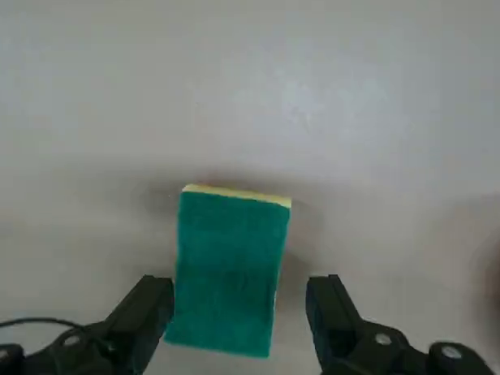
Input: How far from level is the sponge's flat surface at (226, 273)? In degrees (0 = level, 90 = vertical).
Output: 2 degrees.
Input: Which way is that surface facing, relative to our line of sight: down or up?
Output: Down.
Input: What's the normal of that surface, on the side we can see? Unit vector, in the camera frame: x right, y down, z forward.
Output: [-0.05, 0.15, -0.99]
